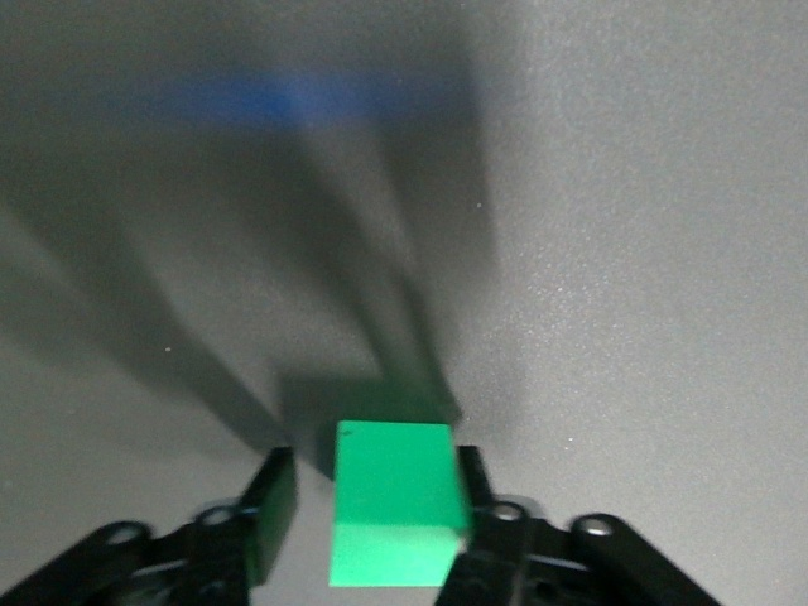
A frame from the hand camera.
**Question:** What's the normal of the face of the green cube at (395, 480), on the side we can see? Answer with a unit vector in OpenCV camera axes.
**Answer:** (0.12, -0.74, -0.66)

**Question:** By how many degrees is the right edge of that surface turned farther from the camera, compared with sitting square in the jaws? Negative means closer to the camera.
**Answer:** 8

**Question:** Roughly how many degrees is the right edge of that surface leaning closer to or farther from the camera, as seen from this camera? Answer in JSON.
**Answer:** {"direction": "farther", "degrees": 7}

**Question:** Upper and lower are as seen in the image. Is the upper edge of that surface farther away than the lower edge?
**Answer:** yes

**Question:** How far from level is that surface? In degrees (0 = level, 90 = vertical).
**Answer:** 83 deg

